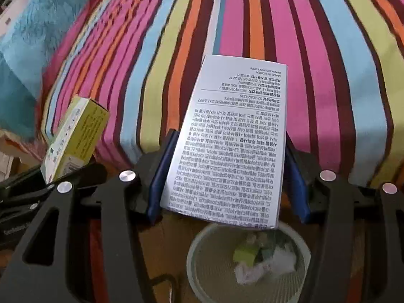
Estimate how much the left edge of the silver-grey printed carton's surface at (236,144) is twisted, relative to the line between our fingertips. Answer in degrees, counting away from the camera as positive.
0
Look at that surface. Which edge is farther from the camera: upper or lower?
Upper
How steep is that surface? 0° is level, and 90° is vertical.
19 degrees
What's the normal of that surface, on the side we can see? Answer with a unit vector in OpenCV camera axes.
x=-0.11, y=-0.35, z=-0.93
